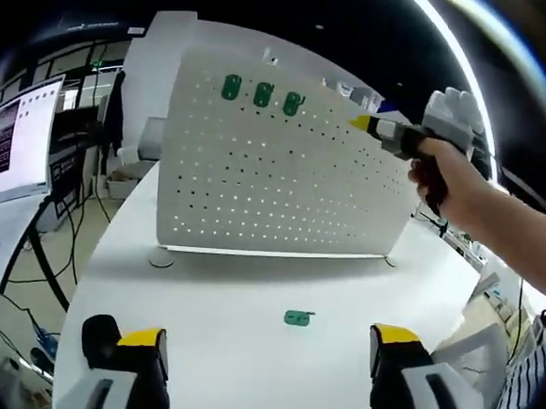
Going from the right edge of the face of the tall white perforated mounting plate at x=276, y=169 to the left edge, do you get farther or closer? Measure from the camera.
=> closer
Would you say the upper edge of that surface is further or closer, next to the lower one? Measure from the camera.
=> closer
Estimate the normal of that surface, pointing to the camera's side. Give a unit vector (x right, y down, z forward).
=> (0.31, 0.42, -0.86)
